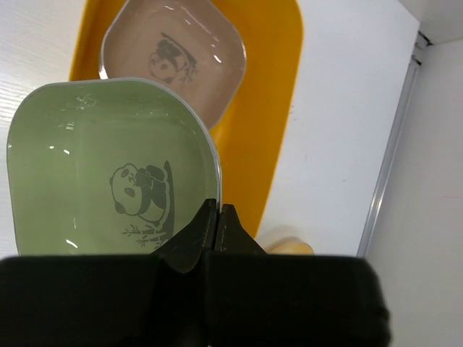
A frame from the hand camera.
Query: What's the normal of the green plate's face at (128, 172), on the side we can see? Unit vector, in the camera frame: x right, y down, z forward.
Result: [-0.17, 0.15, -0.97]
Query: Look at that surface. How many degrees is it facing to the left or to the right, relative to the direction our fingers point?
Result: left by 12 degrees
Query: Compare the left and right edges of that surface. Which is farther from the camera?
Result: left
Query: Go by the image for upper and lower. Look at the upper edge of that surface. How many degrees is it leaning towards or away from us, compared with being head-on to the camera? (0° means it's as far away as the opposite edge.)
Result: towards by 10 degrees
